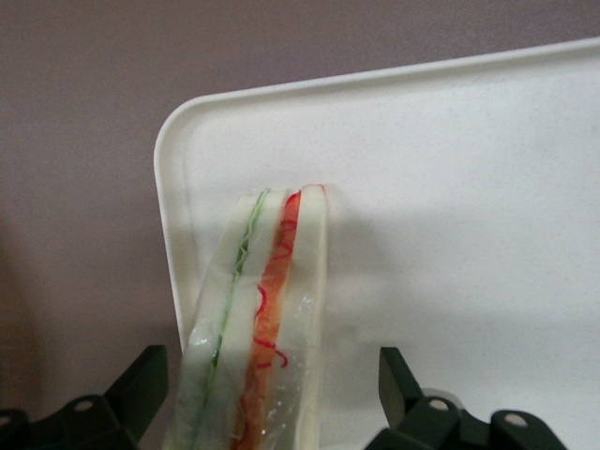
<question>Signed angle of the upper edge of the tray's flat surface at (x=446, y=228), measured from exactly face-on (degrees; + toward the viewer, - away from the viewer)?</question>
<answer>10</answer>
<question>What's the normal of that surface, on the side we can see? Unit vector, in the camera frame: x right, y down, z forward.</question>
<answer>x=-0.24, y=0.16, z=-0.96</answer>
